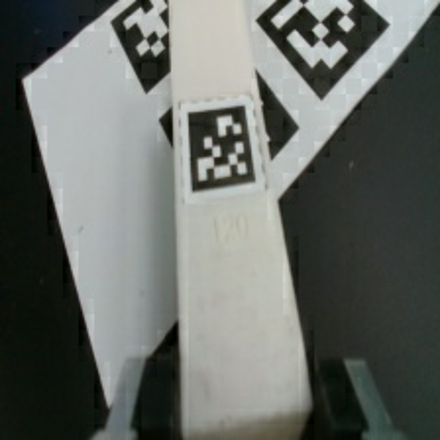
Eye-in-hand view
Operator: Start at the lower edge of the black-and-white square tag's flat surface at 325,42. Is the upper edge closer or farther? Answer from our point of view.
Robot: Farther
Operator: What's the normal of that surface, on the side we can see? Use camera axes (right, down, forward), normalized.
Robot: (-0.13, -0.57, -0.81)
